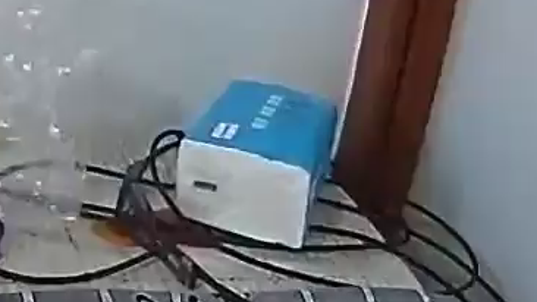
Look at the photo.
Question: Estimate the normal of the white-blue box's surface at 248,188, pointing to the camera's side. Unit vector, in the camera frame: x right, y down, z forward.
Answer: (-0.16, 0.29, -0.94)

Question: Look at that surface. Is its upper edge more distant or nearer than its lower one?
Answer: Nearer.

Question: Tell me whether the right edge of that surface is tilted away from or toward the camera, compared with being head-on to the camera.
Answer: Toward.

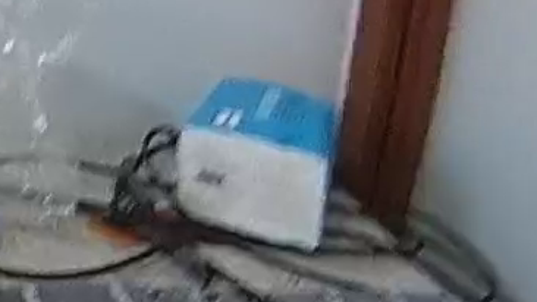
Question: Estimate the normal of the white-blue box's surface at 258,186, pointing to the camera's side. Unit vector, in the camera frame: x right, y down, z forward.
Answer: (-0.10, 0.24, -0.97)

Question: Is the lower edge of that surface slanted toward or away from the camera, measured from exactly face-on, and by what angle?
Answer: 16° away.

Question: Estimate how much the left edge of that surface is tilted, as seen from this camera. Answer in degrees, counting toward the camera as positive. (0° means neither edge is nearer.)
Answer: -7

